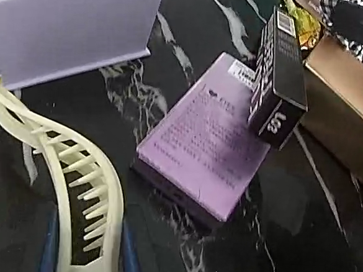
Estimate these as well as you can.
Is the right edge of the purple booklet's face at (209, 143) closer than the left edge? no
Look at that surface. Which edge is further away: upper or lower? upper
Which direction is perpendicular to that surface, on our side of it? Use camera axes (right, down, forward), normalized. [0.31, -0.51, -0.80]
